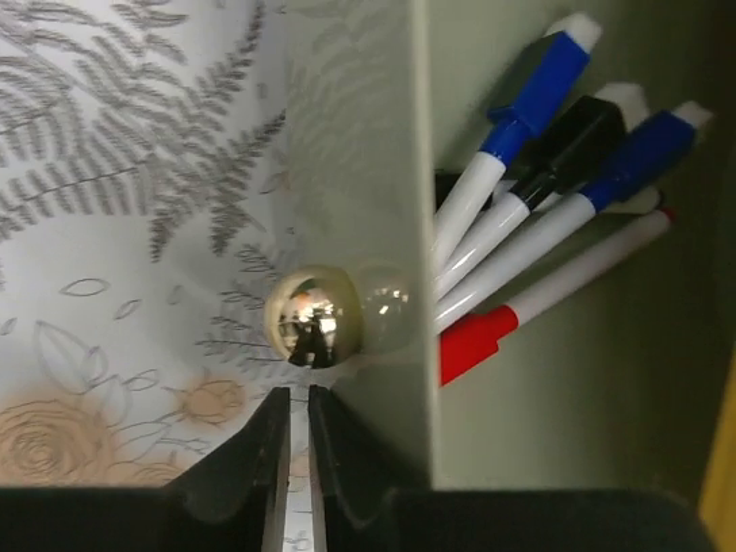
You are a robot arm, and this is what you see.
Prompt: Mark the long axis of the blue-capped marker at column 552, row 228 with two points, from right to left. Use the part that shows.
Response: column 708, row 110 and column 431, row 321

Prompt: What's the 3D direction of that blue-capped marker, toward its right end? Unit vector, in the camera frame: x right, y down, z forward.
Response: x=0.79, y=-0.61, z=0.11

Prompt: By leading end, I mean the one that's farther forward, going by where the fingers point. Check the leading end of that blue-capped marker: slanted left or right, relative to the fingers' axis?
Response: Right.

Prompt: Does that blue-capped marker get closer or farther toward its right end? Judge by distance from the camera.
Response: Farther.

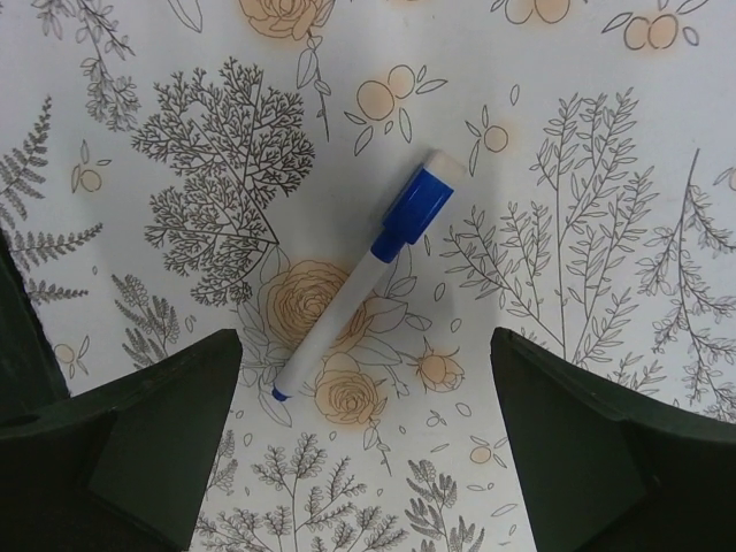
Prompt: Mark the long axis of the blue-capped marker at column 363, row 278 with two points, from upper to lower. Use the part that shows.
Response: column 452, row 158 and column 275, row 398

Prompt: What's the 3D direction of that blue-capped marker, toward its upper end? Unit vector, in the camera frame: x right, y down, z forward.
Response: x=0.56, y=-0.76, z=-0.34

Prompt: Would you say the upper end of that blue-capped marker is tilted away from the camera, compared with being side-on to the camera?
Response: No.

